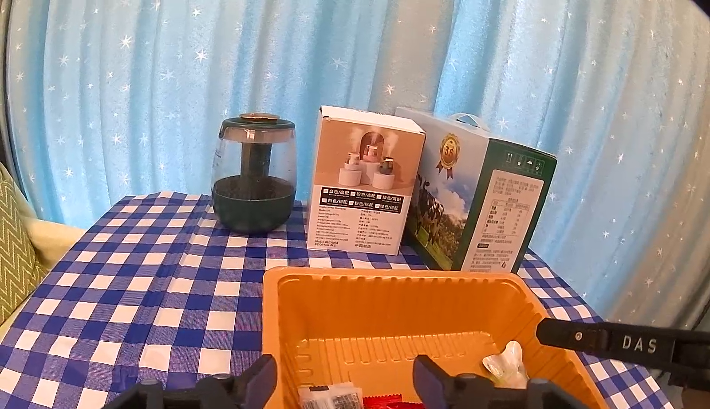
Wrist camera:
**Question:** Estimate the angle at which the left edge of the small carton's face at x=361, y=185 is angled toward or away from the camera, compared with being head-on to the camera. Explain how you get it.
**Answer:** Normal (right, down, forward): x=0.11, y=0.35, z=-0.93
Result: toward by 8 degrees

